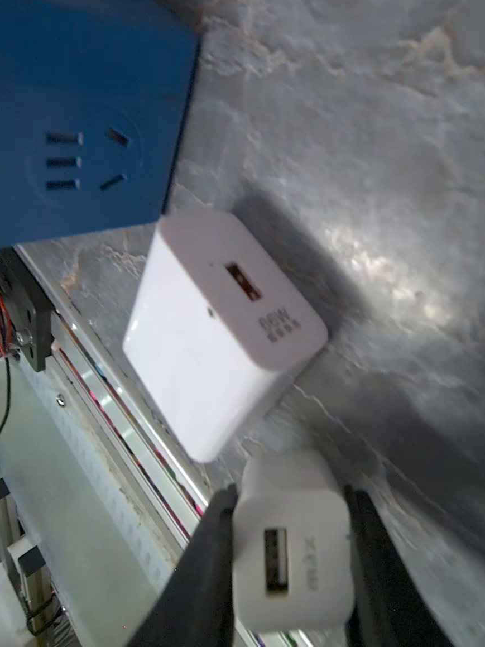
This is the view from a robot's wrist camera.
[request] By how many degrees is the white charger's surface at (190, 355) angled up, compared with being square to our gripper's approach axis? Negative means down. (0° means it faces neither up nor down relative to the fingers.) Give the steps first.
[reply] Normal (right, down, forward): [-0.68, 0.31, -0.66]
Fingers: [0.10, -0.48, 0.87]
Result: 6
